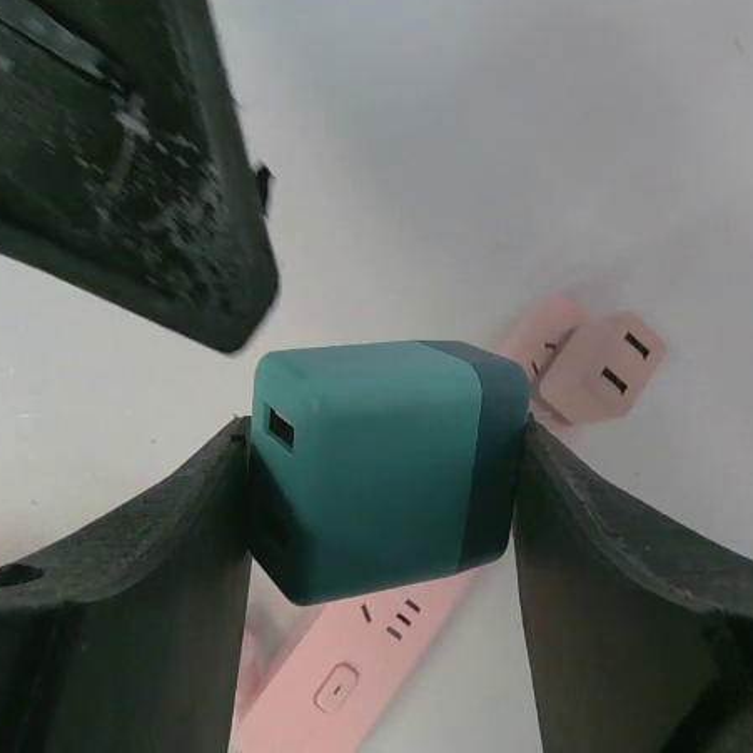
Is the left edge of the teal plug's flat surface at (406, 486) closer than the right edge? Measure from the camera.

yes

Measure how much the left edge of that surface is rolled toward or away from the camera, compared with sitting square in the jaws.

27 deg toward

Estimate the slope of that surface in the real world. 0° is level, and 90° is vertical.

31 deg

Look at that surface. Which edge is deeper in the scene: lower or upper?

lower

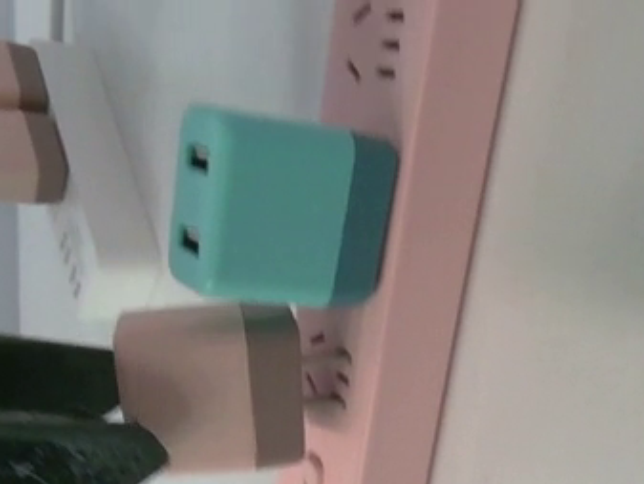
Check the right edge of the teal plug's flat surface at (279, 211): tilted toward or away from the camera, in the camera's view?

away

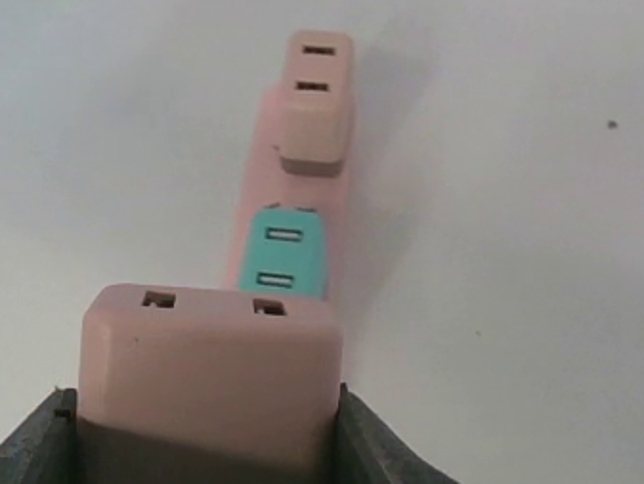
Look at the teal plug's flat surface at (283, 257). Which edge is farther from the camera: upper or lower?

upper

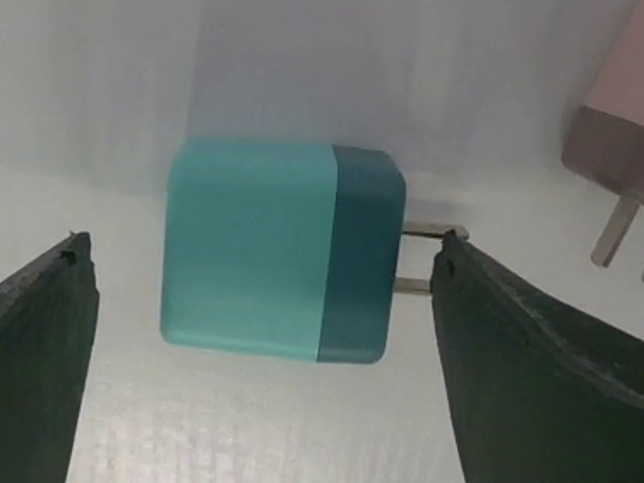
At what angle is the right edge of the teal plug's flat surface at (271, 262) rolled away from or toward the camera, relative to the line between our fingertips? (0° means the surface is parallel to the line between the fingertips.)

4 deg toward

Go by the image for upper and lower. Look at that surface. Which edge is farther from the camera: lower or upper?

lower

